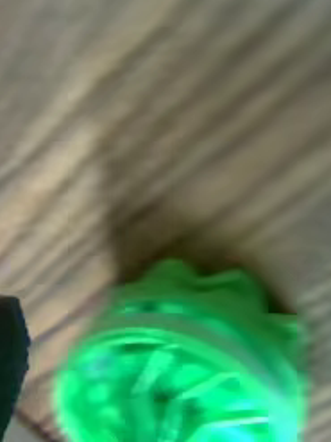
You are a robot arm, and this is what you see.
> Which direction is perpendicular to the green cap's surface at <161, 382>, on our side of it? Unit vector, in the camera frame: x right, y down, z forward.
[-0.39, 0.42, -0.82]
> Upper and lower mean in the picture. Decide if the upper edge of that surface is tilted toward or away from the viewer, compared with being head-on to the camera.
toward
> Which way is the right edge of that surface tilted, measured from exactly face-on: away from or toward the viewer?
toward
